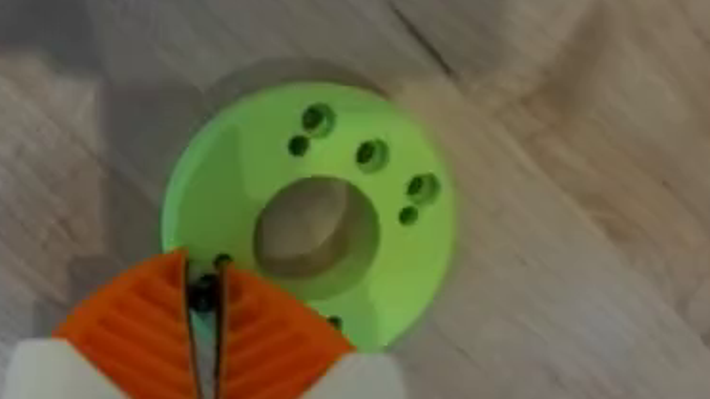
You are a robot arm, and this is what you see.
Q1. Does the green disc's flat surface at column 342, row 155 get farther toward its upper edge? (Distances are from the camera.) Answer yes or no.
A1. no

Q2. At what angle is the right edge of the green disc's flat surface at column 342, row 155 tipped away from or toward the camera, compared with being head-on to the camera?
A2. away from the camera by 18°

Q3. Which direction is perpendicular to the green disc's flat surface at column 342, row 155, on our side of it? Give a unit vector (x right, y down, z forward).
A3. [0.33, 0.21, -0.92]

